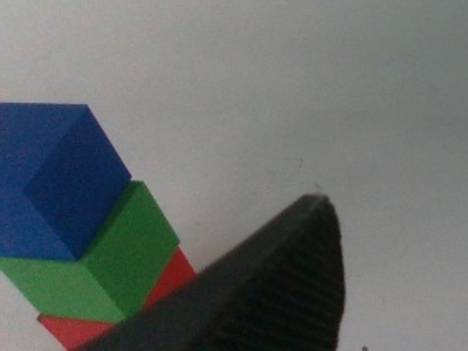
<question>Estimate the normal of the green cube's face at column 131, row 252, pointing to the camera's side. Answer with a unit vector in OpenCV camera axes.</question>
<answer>(0.80, 0.14, -0.59)</answer>
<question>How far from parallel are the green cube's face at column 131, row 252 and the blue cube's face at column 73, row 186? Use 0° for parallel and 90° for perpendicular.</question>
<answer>4 degrees</answer>
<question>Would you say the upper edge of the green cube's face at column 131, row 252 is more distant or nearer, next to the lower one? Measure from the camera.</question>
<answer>nearer</answer>
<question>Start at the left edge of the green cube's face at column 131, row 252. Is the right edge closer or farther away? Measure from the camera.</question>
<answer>farther away</answer>
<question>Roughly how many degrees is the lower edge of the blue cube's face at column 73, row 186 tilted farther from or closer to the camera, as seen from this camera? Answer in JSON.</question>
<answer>{"direction": "farther", "degrees": 9}</answer>
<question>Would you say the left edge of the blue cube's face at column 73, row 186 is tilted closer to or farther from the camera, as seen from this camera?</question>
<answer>closer</answer>
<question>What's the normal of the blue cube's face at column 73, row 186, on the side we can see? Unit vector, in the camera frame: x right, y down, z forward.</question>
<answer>(0.84, 0.09, -0.54)</answer>
